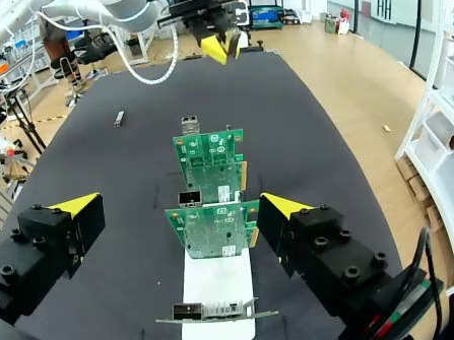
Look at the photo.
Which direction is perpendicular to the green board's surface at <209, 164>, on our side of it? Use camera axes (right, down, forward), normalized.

[0.15, 0.78, -0.61]

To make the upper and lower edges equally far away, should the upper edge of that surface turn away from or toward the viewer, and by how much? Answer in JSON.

{"turn": "away", "degrees": 50}

